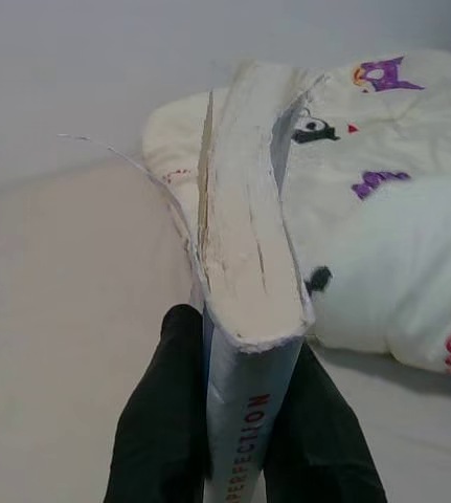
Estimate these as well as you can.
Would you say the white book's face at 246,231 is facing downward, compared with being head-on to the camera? Nope.
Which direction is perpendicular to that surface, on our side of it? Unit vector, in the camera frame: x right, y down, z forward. [-0.02, -0.60, -0.80]
